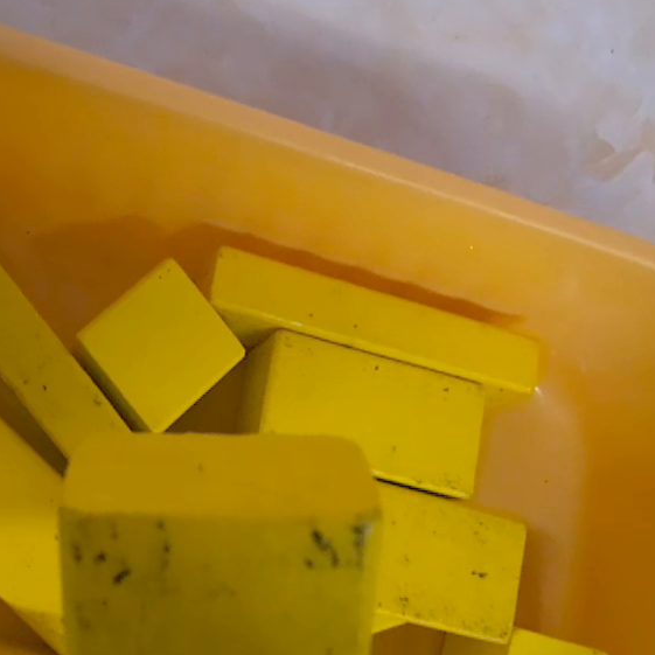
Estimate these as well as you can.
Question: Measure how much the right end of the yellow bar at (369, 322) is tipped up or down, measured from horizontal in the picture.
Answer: down by 15 degrees

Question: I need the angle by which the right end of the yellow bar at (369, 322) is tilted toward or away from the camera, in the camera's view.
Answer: away by 22 degrees

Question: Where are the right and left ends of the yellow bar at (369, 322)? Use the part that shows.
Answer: (540, 369) and (212, 280)

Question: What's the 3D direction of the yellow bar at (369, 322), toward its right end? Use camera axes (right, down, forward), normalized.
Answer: x=0.92, y=0.24, z=0.31

